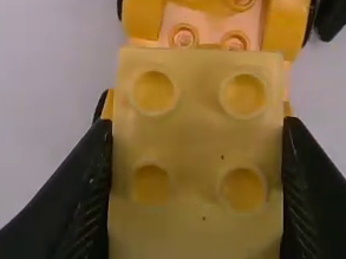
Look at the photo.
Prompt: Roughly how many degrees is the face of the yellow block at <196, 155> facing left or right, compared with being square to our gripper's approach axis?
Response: 0 degrees

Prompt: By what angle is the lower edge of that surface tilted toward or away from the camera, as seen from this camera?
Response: 11 degrees away

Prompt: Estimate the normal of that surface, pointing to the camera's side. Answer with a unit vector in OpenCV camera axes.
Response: [-0.04, 0.14, -0.99]

